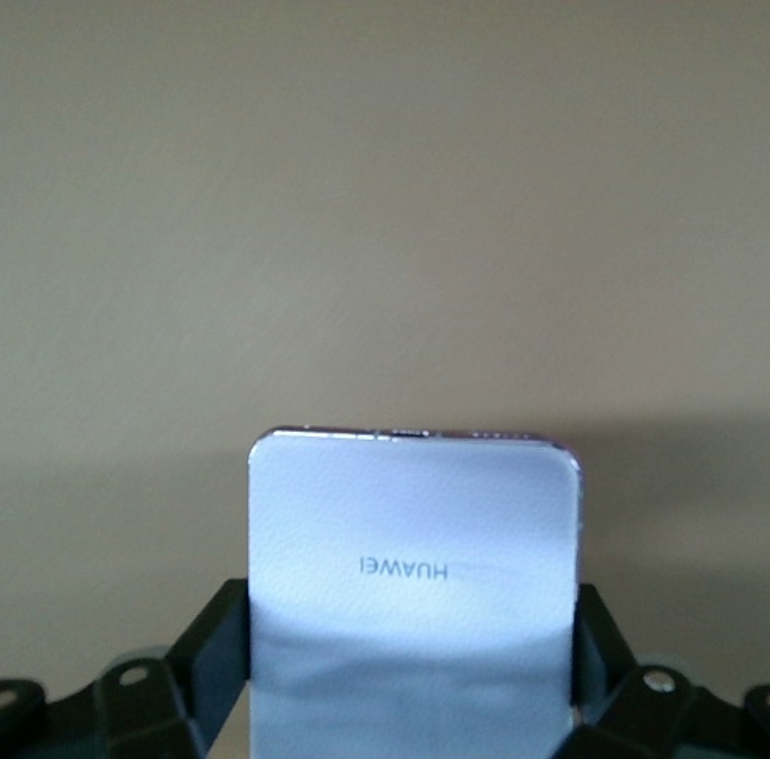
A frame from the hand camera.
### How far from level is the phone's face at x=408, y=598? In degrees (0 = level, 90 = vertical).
5°

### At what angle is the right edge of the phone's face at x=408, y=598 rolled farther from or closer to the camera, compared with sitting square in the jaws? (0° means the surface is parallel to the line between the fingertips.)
6° closer to the camera

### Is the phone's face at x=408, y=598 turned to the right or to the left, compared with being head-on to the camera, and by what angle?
11° to the left

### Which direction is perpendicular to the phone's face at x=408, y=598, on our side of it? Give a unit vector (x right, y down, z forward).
(-0.21, 0.04, -0.98)

